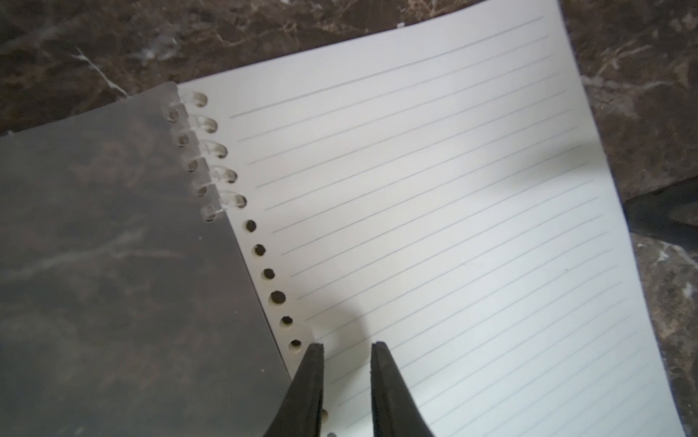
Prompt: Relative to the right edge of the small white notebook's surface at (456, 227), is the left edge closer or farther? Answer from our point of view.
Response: closer

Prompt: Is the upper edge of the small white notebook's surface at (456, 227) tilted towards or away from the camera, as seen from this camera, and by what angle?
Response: 1 deg away

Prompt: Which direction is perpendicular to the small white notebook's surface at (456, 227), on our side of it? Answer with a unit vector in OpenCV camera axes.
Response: (0.17, -0.05, -0.98)

